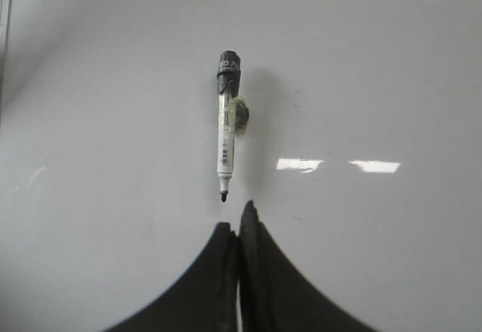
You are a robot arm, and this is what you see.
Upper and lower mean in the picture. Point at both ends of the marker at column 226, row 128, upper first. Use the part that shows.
column 229, row 51 and column 224, row 202

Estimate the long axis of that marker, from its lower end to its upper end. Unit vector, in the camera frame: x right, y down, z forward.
x=0.04, y=-0.98, z=-0.18

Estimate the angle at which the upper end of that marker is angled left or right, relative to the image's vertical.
Right by 2 deg

